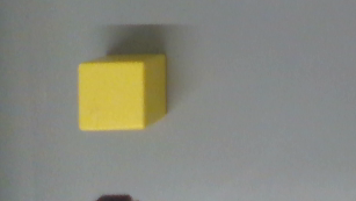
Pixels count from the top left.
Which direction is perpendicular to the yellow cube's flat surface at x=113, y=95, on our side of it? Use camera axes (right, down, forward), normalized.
(-0.26, 0.11, -0.96)

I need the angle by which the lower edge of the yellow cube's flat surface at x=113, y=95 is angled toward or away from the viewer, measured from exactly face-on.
away from the viewer by 6 degrees

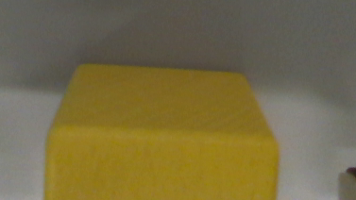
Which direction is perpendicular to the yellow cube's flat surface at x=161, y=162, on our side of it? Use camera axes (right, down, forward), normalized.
(0.04, 0.28, -0.96)

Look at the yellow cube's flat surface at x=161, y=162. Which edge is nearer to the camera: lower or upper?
the upper edge

